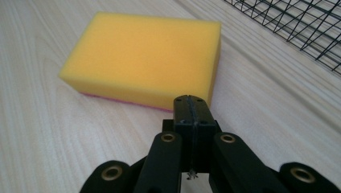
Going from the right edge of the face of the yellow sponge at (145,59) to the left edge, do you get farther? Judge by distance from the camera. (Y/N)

Y

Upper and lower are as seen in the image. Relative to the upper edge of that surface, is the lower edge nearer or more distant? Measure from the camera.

Nearer.

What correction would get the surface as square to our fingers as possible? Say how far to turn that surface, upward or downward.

Turn it downward by 43°.

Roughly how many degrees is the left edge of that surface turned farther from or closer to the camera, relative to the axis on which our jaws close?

Farther from the camera by 6°.

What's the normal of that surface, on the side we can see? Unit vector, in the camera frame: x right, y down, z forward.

[-0.10, -0.42, -0.90]

